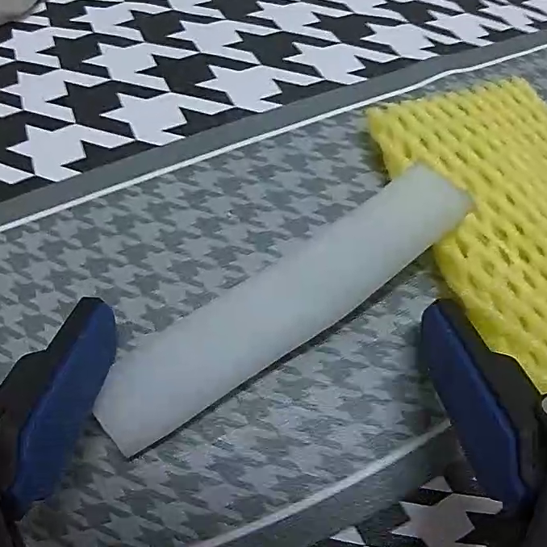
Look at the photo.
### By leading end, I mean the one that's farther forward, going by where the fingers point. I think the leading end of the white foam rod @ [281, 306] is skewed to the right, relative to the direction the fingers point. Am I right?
yes

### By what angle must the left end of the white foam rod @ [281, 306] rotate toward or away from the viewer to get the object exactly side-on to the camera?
turn it 15 degrees away from the viewer

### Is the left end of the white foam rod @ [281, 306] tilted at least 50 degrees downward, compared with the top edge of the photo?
no

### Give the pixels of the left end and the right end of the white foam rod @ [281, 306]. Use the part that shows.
[100, 422] and [454, 177]

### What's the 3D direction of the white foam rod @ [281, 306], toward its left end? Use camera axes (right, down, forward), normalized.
x=-0.80, y=0.55, z=-0.24

